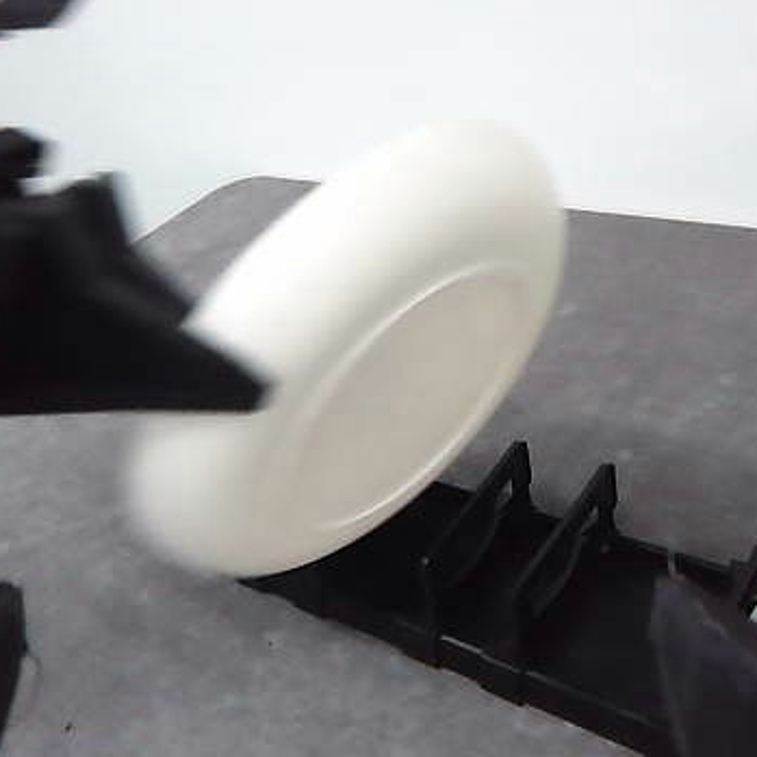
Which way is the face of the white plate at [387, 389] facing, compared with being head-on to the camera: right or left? right
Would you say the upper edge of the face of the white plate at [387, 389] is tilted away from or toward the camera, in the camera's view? toward
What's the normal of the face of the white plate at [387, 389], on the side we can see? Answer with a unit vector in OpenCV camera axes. [0.69, 0.58, -0.43]
